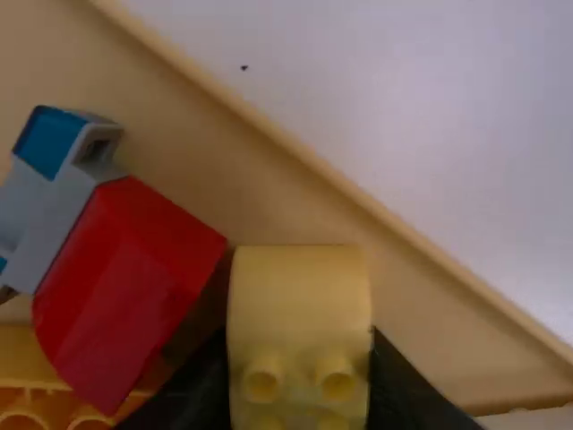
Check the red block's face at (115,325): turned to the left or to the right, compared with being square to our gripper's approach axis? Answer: To the left
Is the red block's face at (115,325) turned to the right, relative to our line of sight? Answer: No
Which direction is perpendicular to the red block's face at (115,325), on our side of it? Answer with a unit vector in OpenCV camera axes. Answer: [-0.22, -0.04, -0.97]
